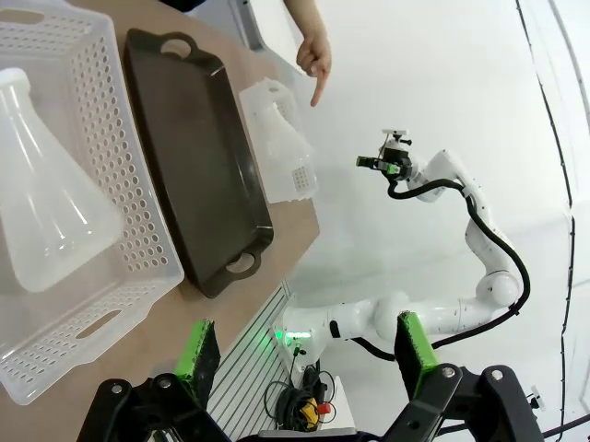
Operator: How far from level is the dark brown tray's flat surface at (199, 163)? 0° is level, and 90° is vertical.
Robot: 0°.
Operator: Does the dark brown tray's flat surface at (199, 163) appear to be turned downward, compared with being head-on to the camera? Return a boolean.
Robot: False
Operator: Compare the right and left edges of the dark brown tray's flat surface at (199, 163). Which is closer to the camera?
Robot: Left.
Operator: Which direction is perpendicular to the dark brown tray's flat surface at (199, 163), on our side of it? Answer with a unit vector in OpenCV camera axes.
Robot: x=0.92, y=-0.22, z=-0.33
